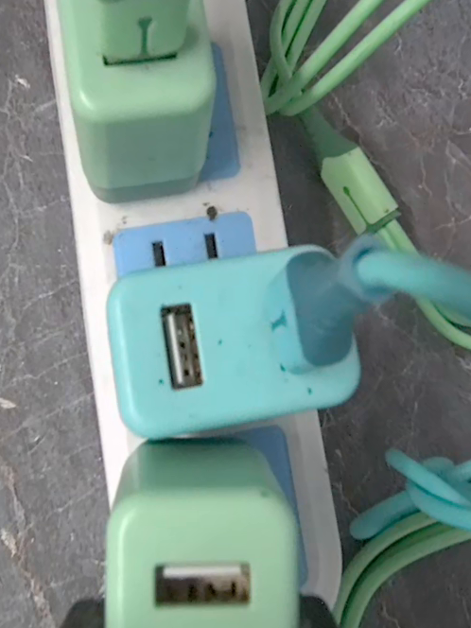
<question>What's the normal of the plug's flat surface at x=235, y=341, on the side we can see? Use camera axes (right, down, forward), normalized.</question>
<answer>(0.05, -0.11, -0.99)</answer>
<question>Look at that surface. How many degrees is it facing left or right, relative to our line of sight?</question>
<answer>3 degrees right</answer>
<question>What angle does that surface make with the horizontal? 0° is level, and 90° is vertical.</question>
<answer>5 degrees</answer>
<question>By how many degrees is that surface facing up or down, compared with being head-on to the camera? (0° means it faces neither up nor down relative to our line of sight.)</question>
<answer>4 degrees up</answer>
